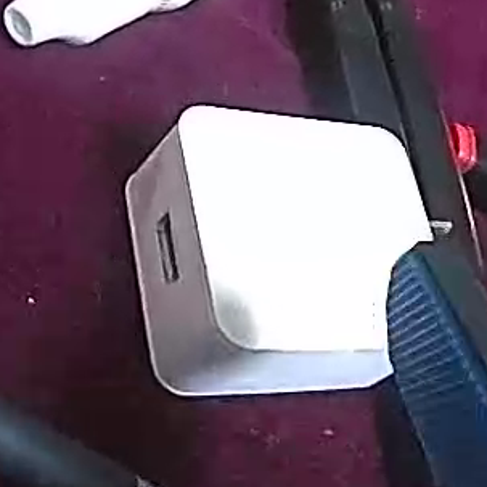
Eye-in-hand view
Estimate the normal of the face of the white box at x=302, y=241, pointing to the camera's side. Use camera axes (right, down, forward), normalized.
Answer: x=0.50, y=-0.41, z=-0.76
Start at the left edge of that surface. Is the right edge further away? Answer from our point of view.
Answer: yes
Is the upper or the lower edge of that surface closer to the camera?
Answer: lower
